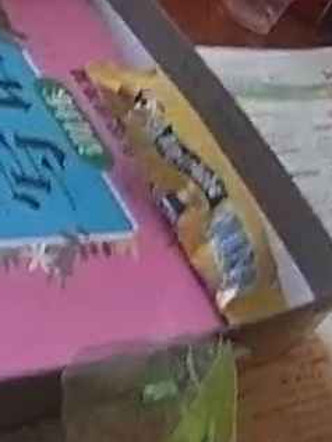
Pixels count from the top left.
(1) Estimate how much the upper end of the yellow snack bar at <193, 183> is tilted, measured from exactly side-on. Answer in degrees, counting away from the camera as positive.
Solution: 17
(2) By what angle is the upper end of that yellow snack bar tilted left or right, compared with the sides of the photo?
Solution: 29 deg left
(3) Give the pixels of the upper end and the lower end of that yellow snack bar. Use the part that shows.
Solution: <113, 49> and <264, 322>
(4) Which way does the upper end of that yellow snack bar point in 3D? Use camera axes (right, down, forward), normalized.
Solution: [-0.48, -0.83, 0.27]
